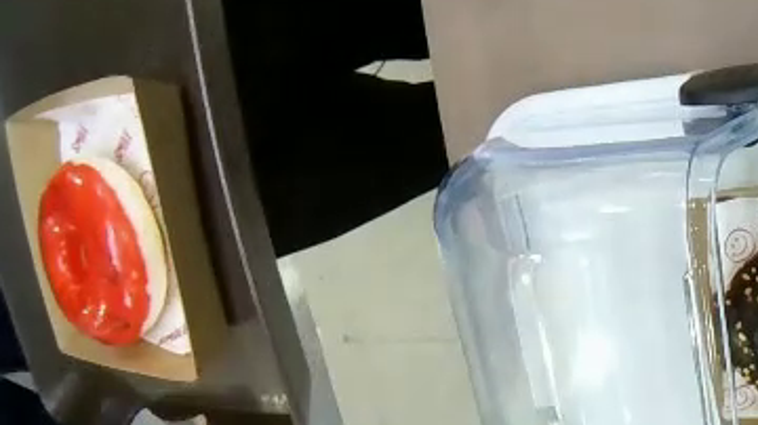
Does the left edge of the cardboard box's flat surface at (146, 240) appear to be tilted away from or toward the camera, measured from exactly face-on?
away

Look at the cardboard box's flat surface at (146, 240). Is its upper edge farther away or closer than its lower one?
closer

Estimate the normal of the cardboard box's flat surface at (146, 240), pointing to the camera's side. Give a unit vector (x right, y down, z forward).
[-0.45, 0.32, -0.83]

